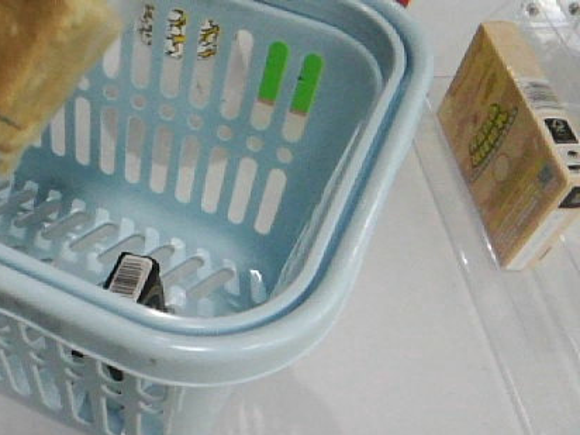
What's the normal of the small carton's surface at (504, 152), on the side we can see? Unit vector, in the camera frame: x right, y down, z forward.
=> [-0.96, 0.00, -0.29]
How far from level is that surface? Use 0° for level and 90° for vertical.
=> 90 degrees
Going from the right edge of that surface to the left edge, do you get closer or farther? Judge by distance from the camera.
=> Farther
